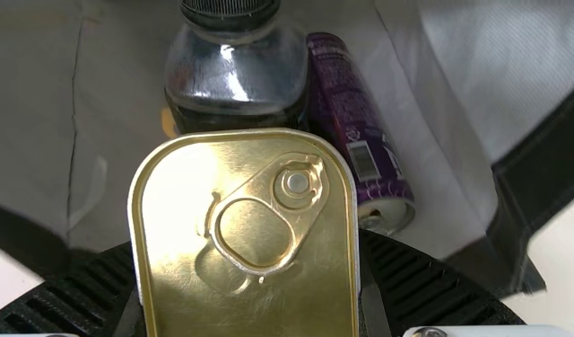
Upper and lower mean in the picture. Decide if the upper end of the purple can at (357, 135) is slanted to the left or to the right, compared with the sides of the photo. left
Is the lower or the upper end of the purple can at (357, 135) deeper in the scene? upper
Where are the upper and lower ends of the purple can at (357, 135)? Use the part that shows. (312, 32) and (399, 231)
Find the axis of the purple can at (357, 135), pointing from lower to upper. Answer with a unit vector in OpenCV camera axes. (-0.23, -0.78, 0.59)
